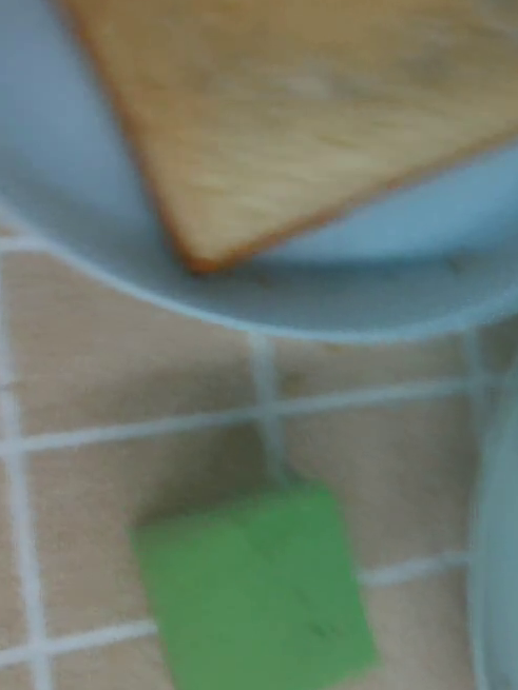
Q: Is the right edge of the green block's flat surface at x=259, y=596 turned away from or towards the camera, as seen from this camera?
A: away
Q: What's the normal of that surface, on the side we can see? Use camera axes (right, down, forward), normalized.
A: x=0.15, y=-0.08, z=-0.98
